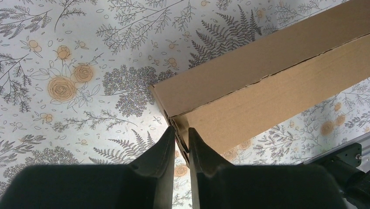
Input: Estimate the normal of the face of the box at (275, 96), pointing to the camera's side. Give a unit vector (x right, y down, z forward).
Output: x=0.27, y=0.33, z=-0.90
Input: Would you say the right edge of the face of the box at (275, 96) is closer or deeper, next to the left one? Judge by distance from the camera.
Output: deeper
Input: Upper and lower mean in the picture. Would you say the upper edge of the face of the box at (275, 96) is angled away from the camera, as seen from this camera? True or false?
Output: false
